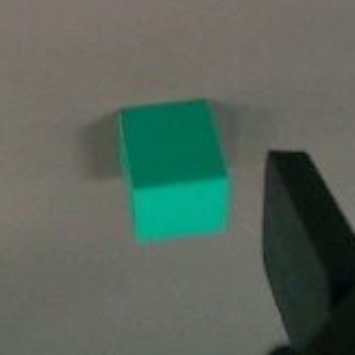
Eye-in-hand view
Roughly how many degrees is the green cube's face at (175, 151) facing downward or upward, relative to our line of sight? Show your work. Normal (right, down, forward): [0.00, -0.54, -0.84]
Result: Up by 34°.
